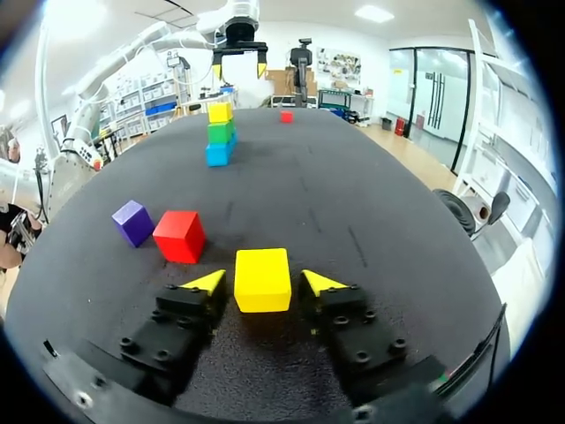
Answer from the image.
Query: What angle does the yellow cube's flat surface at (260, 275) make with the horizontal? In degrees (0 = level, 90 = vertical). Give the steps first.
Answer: Normal (right, down, forward): x=0.05, y=-0.78, z=-0.62
Up: x=0.02, y=-0.77, z=-0.64
Result: 2°.
